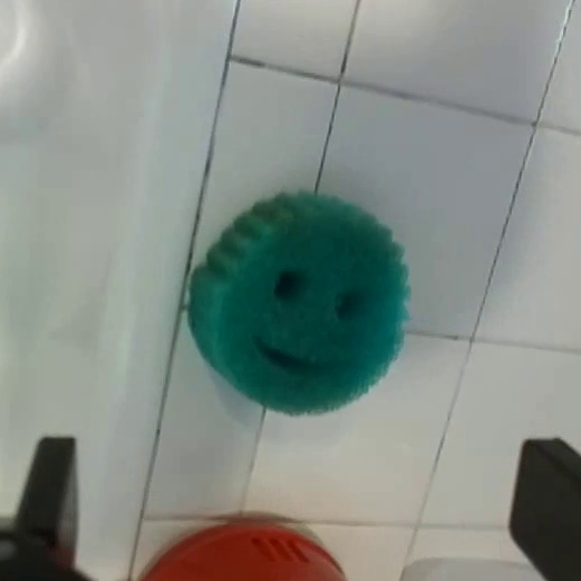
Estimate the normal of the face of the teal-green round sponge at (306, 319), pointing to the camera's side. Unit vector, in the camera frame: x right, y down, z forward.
(0.29, 0.23, -0.93)
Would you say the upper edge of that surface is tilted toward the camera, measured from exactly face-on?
yep
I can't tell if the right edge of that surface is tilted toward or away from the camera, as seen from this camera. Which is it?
away from the camera
